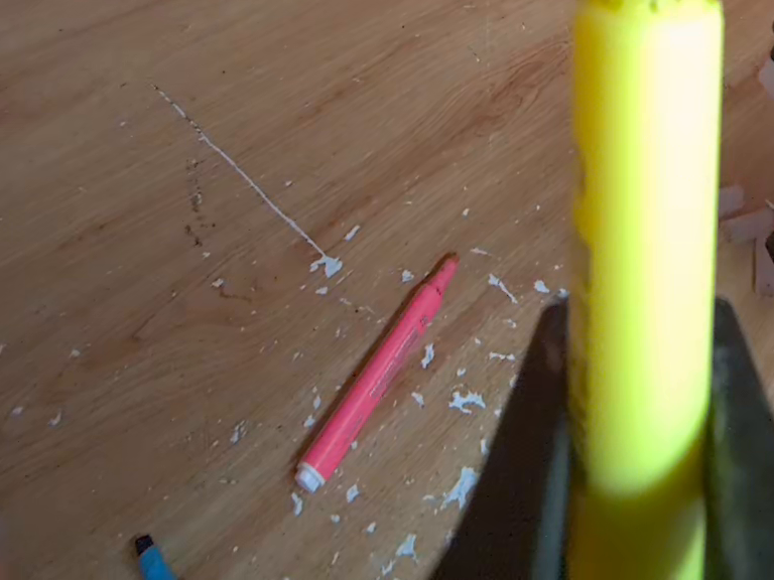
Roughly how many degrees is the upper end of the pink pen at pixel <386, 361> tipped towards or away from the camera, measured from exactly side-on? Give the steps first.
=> Ends: upper <457, 255>; lower <302, 487>
Axis, lower to upper (right, down, forward): (0.58, -0.74, 0.35)
Result: Away by 18 degrees.
